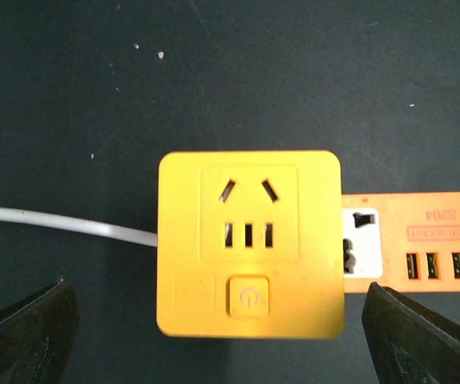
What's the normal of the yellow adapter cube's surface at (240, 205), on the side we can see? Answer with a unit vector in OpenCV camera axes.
x=-0.02, y=-0.12, z=-0.99
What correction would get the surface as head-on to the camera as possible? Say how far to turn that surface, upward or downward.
turn it 5 degrees downward
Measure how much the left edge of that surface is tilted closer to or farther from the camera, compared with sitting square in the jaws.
2 degrees farther from the camera
